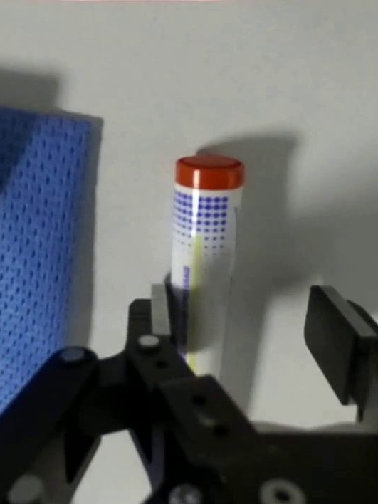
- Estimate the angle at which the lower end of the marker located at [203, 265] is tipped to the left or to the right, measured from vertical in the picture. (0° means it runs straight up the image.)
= to the left by 2 degrees
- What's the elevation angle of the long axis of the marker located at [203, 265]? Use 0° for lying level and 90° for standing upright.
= 3 degrees
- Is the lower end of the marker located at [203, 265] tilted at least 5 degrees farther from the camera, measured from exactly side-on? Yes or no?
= yes
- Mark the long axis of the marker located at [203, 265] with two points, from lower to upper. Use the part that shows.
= [199, 376] and [207, 154]
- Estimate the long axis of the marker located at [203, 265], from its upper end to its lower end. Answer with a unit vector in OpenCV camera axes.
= (-0.02, 0.92, 0.40)
